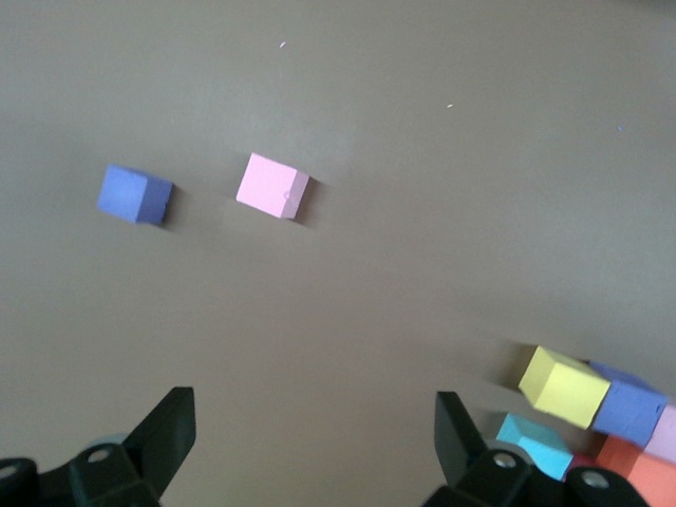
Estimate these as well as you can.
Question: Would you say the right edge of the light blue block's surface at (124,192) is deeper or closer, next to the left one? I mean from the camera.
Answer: Closer

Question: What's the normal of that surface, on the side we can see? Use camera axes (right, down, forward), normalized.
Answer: x=-0.14, y=0.09, z=-0.99

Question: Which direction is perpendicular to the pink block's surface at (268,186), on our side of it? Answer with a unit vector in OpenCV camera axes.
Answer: x=-0.16, y=0.07, z=-0.98

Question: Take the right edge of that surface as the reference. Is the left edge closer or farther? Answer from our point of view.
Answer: Farther

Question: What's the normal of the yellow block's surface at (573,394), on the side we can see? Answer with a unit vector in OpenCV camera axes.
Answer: x=-0.15, y=0.10, z=-0.98

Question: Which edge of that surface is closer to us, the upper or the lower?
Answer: Upper

